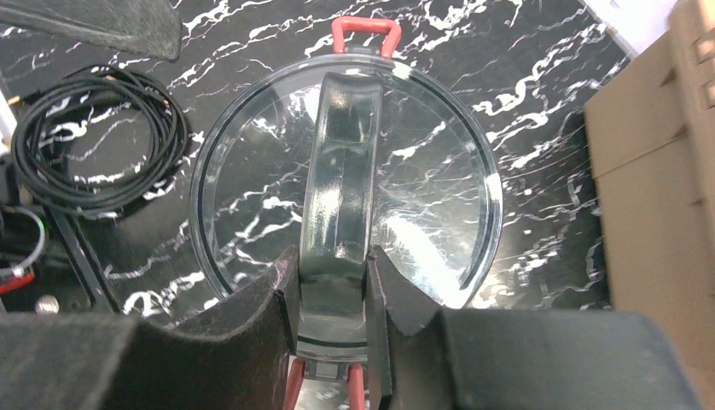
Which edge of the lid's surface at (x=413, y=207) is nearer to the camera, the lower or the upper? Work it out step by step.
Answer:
Normal (right, down, forward): x=-0.02, y=-0.23, z=-0.97
Result: The lower edge
